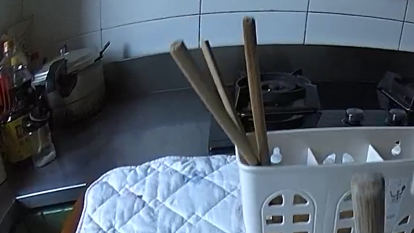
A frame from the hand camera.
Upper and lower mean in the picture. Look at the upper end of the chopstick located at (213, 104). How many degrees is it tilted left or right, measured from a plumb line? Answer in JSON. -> {"direction": "left", "degrees": 25}
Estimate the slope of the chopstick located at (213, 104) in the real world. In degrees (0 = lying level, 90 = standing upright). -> 53 deg
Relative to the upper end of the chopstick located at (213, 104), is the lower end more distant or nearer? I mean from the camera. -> more distant
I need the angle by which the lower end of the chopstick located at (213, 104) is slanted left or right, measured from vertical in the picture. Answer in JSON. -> {"direction": "right", "degrees": 35}
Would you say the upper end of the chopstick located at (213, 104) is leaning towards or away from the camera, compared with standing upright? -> towards
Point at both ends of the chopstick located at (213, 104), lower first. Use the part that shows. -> (257, 164) and (171, 43)
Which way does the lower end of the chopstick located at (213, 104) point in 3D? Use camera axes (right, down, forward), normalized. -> x=0.45, y=0.54, z=0.71
